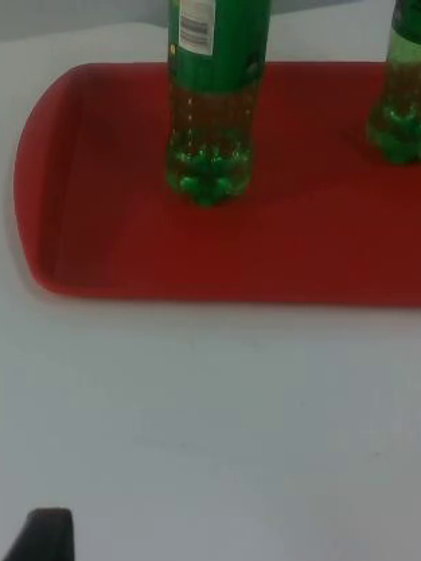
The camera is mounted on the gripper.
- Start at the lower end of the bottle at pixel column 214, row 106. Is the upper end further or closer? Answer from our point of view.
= Closer
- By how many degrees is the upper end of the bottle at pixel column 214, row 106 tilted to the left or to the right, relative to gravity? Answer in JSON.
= {"direction": "none", "degrees": 0}
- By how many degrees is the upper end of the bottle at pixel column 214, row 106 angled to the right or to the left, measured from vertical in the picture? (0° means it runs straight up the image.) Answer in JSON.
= {"direction": "right", "degrees": 4}
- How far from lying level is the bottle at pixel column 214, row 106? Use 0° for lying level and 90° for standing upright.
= 86 degrees
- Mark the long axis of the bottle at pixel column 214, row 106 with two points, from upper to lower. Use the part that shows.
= column 221, row 0 and column 207, row 205
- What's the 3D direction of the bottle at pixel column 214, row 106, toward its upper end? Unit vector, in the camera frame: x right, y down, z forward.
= [0.05, -0.64, -0.77]
